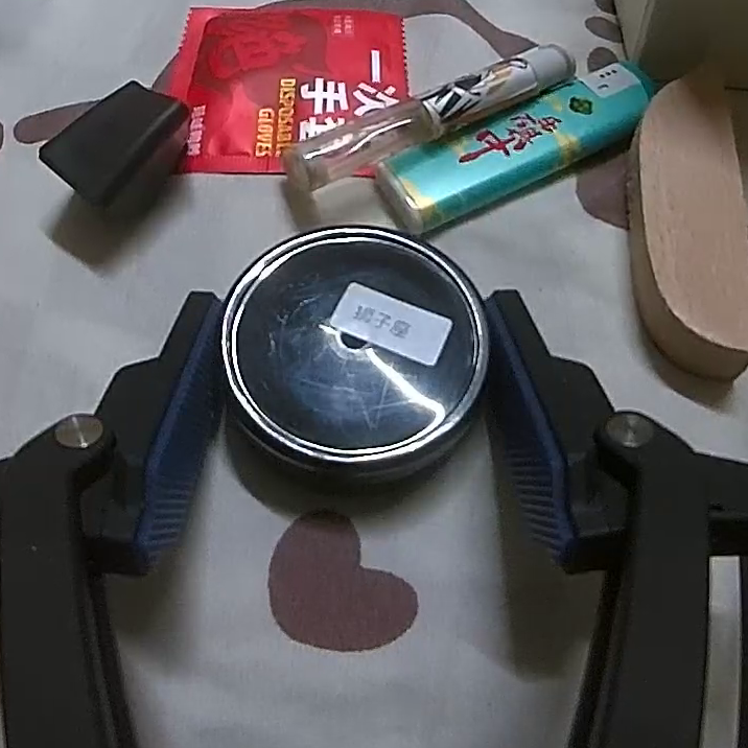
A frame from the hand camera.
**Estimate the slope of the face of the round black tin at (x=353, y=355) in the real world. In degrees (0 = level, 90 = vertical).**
4°

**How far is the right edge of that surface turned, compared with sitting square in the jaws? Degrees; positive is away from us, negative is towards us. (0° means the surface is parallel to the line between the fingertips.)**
-2

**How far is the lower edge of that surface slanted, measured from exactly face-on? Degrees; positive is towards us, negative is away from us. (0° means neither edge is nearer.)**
20

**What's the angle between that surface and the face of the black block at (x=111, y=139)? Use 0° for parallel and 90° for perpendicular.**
3°

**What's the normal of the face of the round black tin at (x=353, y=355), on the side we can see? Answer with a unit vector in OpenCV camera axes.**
x=0.01, y=-0.31, z=-0.95

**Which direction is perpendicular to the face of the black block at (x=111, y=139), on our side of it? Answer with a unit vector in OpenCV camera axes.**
x=0.06, y=-0.33, z=-0.94

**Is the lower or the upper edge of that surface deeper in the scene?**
the upper edge

